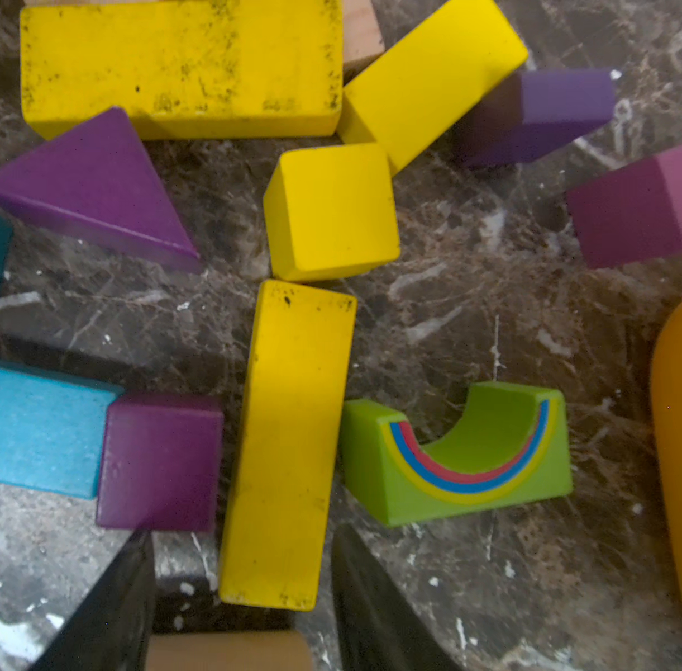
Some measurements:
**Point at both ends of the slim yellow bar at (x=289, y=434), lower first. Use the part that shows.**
(x=265, y=612) and (x=309, y=284)

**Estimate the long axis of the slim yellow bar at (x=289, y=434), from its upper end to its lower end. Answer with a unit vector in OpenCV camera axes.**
[-0.14, 0.99, -0.05]

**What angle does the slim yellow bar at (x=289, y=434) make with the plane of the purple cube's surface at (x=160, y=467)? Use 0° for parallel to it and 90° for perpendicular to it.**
1 degree.

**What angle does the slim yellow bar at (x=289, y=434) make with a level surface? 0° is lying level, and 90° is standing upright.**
0 degrees.

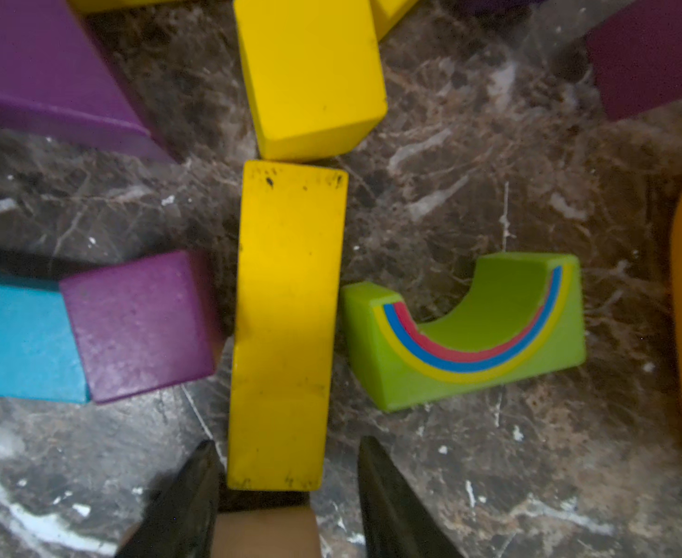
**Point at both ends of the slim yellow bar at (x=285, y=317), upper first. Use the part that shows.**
(x=290, y=162) and (x=280, y=491)

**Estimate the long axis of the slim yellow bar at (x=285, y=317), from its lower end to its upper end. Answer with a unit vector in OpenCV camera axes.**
[0.05, -0.99, -0.11]

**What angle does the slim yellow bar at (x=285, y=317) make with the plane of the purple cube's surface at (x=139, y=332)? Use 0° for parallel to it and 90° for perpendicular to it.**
0 degrees.

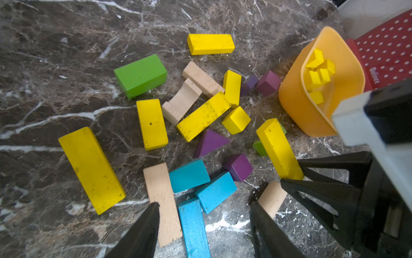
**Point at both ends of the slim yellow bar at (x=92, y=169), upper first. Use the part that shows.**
(x=73, y=131) and (x=111, y=206)

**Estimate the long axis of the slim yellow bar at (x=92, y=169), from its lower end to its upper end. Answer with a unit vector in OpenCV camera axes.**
[-0.48, -0.87, 0.02]

